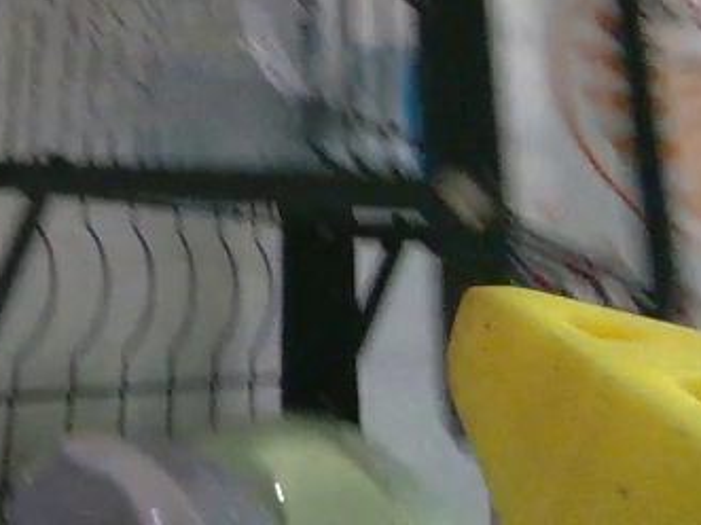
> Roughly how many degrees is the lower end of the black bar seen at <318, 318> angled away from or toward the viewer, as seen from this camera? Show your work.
Ends: lower <316, 418>; upper <319, 224>
Axis, upper to lower (right, down, forward): x=-0.05, y=1.00, z=-0.08
Result: 1 degree toward the viewer
